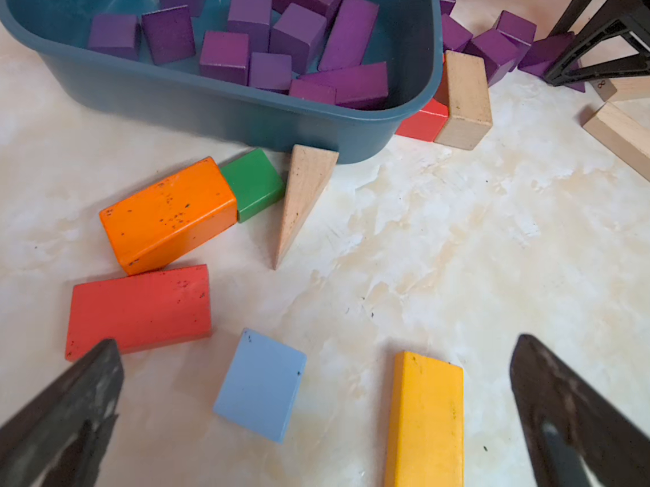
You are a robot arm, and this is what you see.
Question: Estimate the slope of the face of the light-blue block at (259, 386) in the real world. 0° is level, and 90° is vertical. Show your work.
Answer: Normal (right, down, forward): [0.17, -0.33, -0.93]
Up: [0.17, -0.34, -0.93]
Result: 1 degree.

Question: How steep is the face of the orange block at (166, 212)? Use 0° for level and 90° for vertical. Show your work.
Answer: Normal (right, down, forward): [0.16, -0.32, -0.93]
Up: [0.17, -0.34, -0.93]
Result: 1 degree.

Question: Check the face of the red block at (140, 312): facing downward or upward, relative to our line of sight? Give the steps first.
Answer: Normal (right, down, forward): [0.19, -0.29, -0.94]
Result: Upward.

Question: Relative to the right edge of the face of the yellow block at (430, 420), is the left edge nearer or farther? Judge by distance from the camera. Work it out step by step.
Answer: Normal (right, down, forward): [0.19, -0.31, -0.93]
Result: Nearer.

